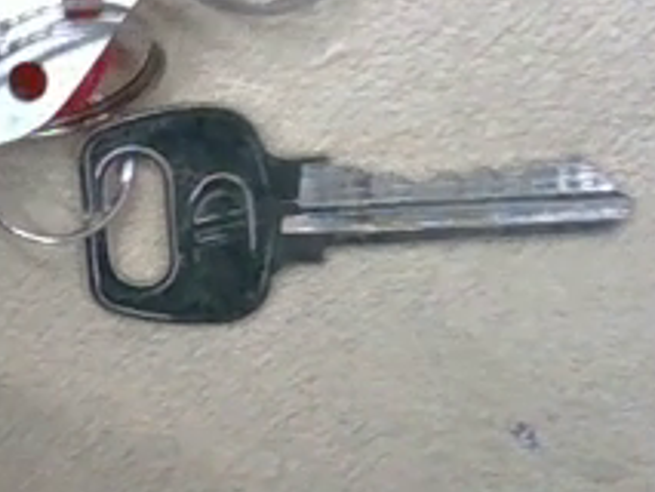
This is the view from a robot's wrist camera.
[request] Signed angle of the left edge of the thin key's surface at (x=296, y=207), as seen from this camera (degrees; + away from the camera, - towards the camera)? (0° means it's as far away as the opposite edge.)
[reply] -2
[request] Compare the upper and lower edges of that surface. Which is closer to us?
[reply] The upper edge.
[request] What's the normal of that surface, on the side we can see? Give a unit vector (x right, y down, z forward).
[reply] [0.05, 0.18, -0.98]
